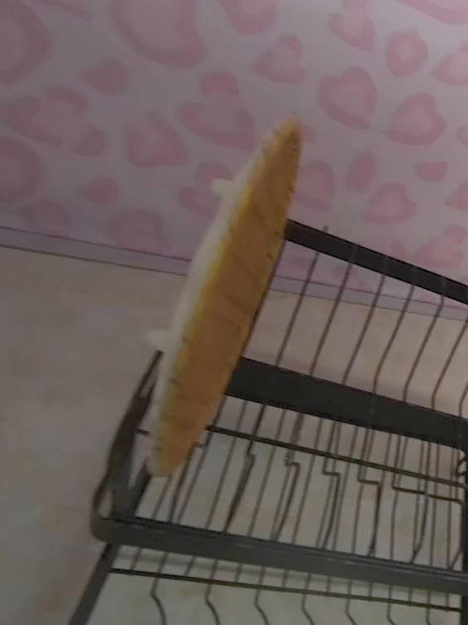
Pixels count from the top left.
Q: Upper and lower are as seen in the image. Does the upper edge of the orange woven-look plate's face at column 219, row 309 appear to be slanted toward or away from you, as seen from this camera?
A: toward
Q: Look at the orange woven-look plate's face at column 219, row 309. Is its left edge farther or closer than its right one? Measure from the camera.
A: closer
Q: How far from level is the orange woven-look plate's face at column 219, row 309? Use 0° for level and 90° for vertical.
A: 85 degrees
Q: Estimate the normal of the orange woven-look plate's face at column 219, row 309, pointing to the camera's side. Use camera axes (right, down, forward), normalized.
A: x=0.92, y=0.33, z=-0.21
